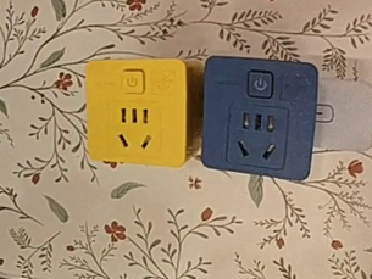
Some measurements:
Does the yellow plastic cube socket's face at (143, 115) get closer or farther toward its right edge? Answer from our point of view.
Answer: Closer.
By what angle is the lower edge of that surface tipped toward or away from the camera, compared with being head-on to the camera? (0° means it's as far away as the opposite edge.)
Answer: Away from the camera by 6°.
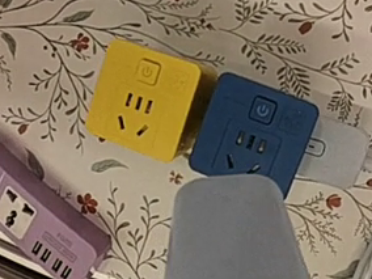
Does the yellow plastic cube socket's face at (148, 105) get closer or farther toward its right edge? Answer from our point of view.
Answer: Closer.
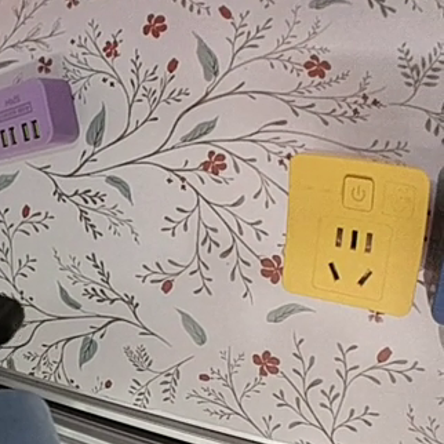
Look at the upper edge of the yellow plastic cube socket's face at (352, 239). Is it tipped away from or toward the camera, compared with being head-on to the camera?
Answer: Toward the camera.
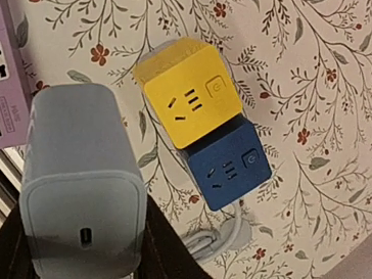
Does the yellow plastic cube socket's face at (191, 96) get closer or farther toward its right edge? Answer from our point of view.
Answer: Farther.
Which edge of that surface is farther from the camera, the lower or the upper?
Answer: The lower edge.
